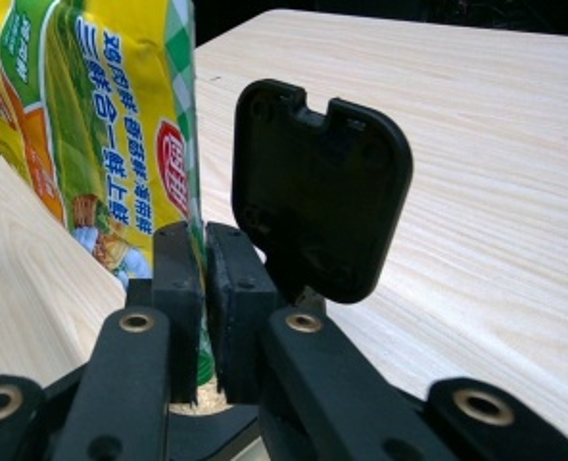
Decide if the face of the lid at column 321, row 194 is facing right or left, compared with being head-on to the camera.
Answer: Left.
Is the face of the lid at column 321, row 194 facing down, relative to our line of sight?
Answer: Yes.
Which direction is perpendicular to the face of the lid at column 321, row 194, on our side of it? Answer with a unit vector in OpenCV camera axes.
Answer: [-0.74, 0.32, -0.59]
